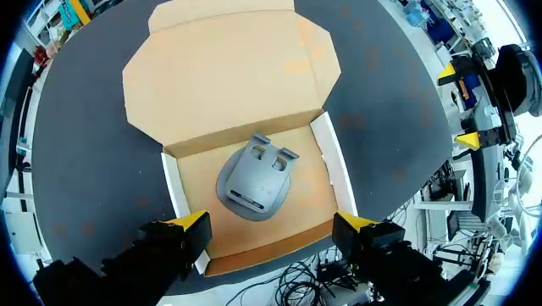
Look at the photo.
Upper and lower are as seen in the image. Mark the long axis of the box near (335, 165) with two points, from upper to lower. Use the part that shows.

(318, 115) and (349, 217)

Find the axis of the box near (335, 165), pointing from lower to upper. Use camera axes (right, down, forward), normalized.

[-0.30, -0.95, 0.10]

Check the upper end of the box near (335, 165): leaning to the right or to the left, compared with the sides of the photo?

Left.

